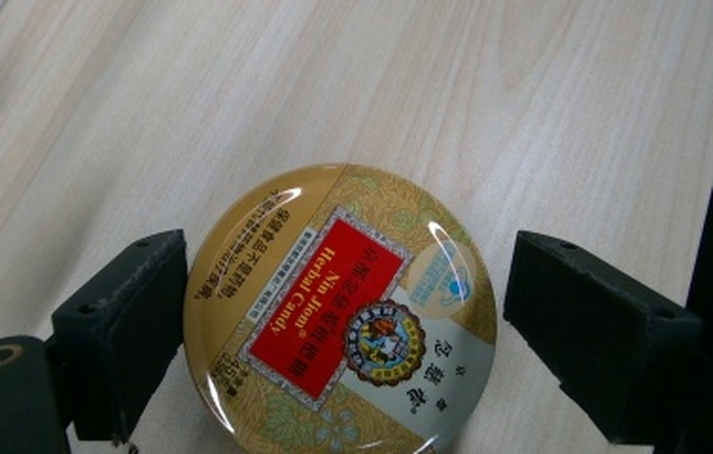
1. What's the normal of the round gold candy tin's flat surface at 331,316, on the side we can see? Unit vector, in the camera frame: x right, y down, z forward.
x=0.11, y=-0.20, z=-0.97
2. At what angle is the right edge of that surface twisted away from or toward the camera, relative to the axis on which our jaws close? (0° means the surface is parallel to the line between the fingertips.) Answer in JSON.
{"direction": "none", "degrees": 0}
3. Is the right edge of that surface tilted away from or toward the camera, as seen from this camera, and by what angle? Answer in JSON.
{"direction": "away", "degrees": 3}
